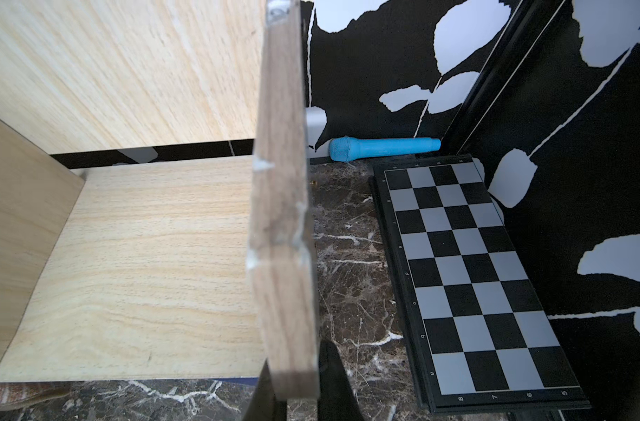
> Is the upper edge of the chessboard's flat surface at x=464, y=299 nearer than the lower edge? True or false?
false
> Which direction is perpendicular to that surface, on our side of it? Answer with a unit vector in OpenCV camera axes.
[-0.01, -0.48, -0.88]
